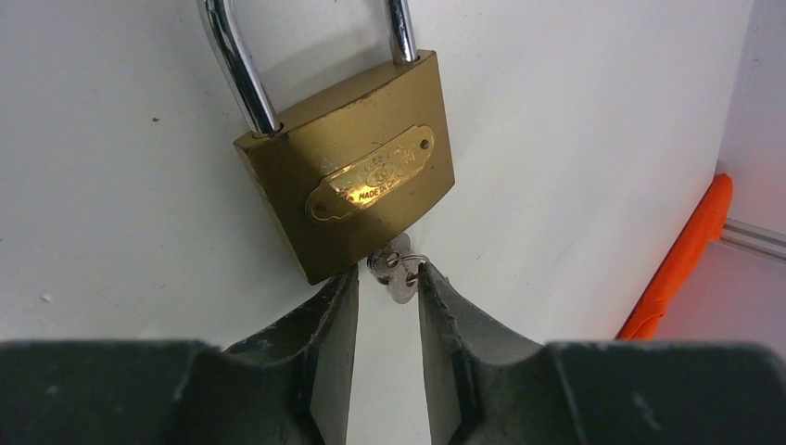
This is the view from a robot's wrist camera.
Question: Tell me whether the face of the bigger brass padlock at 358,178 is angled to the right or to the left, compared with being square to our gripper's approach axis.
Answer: Right.

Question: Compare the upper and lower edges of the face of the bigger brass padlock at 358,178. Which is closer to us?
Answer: Upper.

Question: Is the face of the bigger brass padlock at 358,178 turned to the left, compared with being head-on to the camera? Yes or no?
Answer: No.

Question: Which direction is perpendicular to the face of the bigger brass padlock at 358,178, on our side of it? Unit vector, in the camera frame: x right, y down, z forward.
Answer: [0.60, 0.39, -0.70]

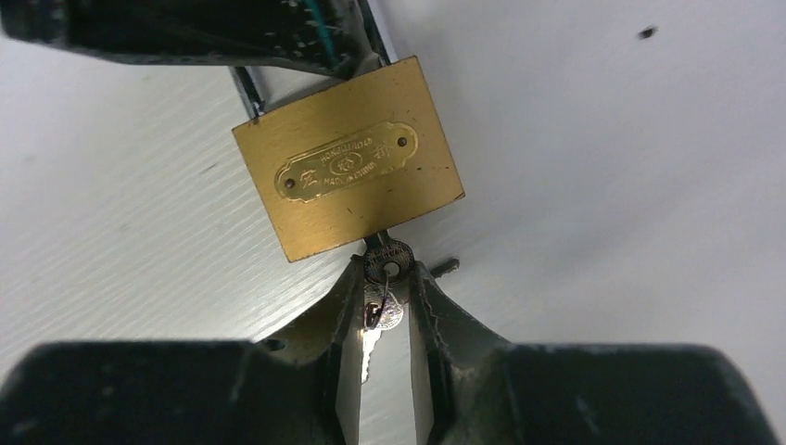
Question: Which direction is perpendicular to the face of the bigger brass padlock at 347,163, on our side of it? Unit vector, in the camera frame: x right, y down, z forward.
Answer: [0.07, 0.23, -0.97]

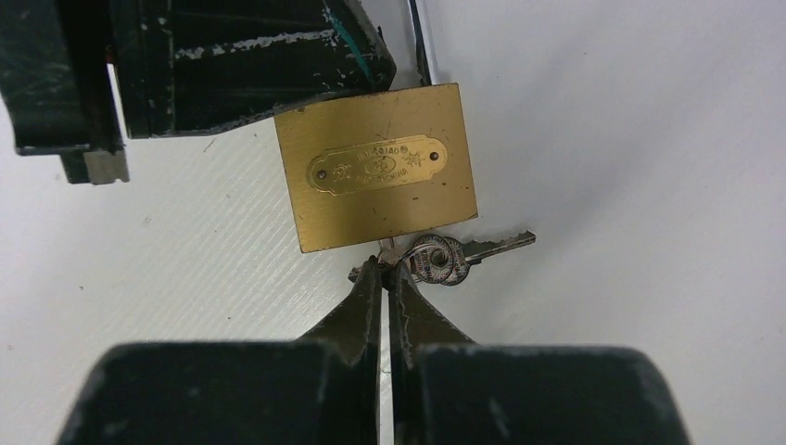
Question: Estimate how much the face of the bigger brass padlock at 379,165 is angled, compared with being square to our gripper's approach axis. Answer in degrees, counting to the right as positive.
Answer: 7

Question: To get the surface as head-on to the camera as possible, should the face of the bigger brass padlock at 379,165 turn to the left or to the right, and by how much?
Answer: Turn it left by 4 degrees.

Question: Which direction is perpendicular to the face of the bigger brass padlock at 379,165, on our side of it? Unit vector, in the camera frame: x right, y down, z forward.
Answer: [0.10, 0.13, -0.99]

